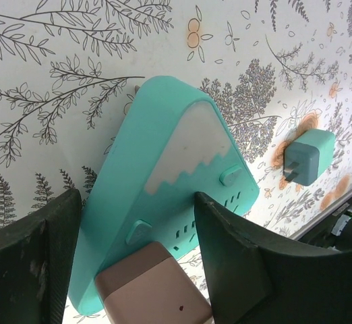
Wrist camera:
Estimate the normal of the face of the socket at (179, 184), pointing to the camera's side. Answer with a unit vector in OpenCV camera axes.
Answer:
(0.64, 0.48, -0.60)
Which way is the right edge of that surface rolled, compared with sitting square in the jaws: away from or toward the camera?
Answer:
Away.
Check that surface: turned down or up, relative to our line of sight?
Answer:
Down.
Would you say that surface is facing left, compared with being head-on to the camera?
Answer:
No.
